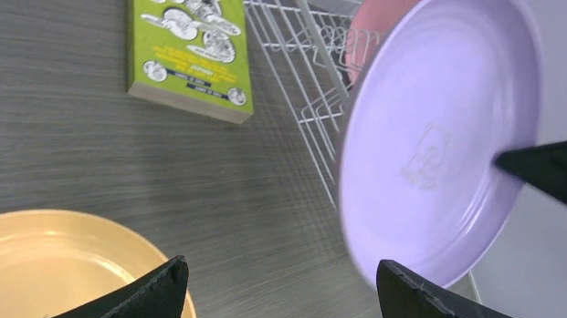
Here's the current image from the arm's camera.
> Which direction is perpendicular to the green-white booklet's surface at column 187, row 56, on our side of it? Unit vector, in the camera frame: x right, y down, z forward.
[0.61, -0.38, -0.70]
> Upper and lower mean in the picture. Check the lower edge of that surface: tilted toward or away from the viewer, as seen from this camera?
toward
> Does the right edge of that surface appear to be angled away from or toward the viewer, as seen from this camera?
away
